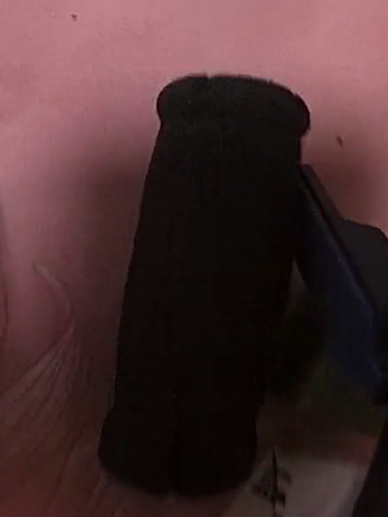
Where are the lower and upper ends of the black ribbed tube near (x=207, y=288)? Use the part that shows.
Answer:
(x=165, y=496) and (x=238, y=74)
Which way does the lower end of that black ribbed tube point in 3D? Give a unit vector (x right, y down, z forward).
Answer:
x=-0.15, y=0.99, z=0.01
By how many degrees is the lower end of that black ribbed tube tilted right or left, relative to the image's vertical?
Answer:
10 degrees left
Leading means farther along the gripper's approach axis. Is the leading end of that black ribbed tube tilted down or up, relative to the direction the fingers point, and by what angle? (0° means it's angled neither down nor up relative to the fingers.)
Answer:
53 degrees up
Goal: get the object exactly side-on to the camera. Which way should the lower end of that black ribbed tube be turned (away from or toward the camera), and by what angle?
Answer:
Turn it 4 degrees toward the camera
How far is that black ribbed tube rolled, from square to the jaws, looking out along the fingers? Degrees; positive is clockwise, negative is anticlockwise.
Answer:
12
